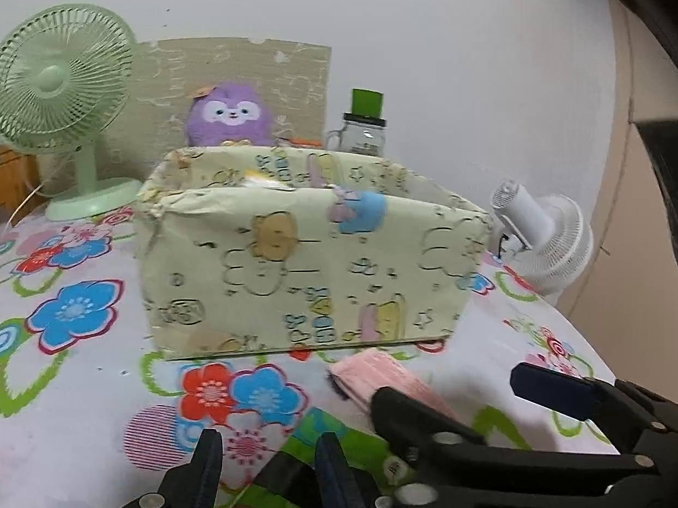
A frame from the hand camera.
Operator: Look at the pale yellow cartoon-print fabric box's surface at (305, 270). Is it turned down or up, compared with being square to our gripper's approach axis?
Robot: down
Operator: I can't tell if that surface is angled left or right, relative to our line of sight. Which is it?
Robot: right
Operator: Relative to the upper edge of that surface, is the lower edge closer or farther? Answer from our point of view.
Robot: farther
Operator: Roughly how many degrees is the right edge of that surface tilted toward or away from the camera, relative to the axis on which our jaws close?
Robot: away by 9°
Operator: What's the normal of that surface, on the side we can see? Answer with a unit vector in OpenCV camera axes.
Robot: [0.34, 0.47, -0.82]
